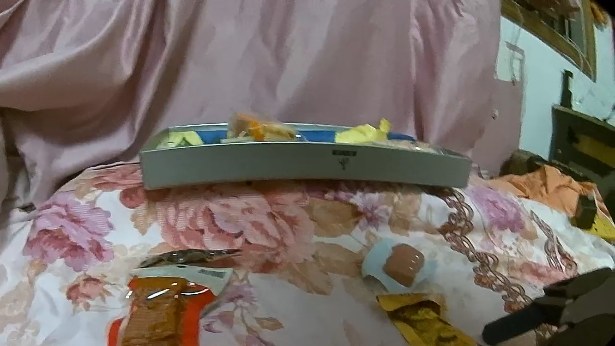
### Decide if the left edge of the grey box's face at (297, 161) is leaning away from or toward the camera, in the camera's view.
toward the camera

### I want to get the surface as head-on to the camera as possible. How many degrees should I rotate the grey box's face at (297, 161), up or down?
turn it 18 degrees up

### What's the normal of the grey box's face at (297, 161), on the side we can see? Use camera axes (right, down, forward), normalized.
x=0.27, y=0.33, z=-0.90

